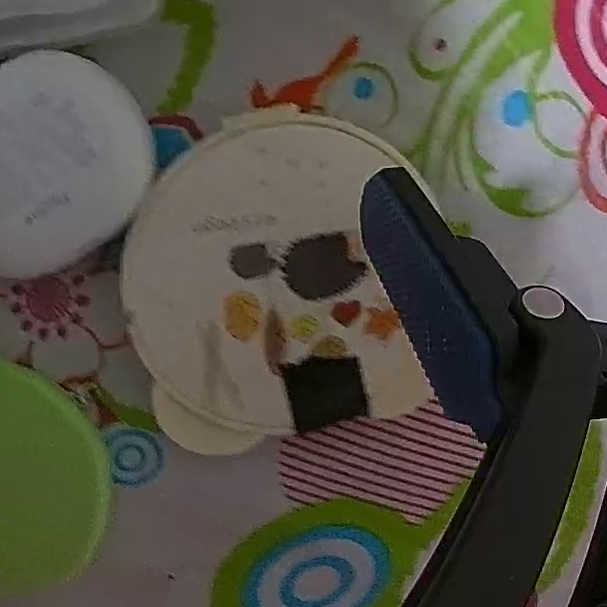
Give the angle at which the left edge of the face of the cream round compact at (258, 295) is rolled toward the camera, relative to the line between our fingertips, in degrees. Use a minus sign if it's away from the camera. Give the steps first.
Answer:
Normal (right, down, forward): x=0.14, y=0.16, z=-0.98
Line between the fingertips: x=0.97, y=-0.06, z=0.25
Result: -7
